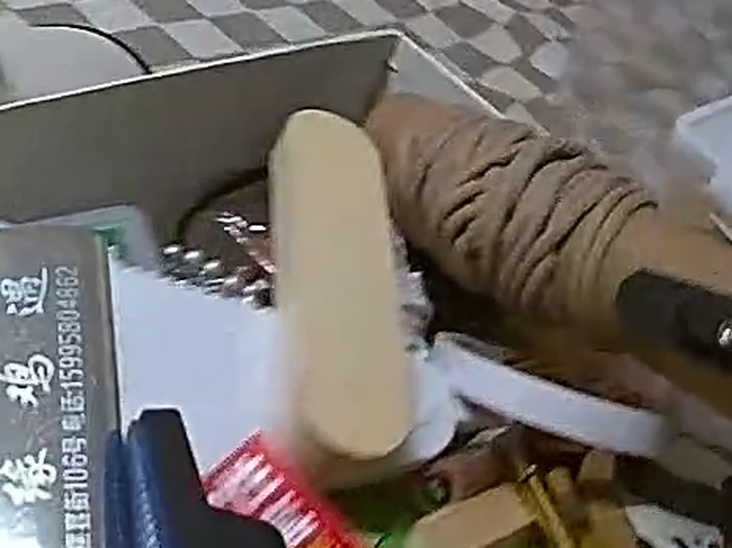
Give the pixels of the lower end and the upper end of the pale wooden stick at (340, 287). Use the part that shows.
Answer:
(363, 465) and (310, 109)
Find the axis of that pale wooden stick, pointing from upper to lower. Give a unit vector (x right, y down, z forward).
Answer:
[0.14, 0.75, -0.65]
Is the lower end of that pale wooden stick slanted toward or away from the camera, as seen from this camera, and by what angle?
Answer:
toward by 42 degrees
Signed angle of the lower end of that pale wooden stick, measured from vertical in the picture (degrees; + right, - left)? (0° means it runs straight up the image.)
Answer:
9
